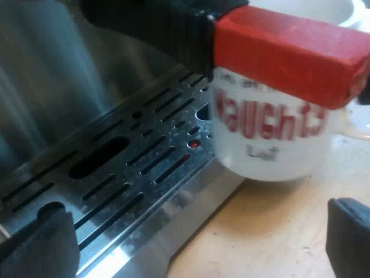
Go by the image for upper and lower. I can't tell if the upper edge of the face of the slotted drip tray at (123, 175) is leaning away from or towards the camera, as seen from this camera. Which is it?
away
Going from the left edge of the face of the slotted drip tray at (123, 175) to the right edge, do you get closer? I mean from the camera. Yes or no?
yes
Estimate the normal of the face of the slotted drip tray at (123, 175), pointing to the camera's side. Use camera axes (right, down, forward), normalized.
(-0.10, -0.75, -0.65)
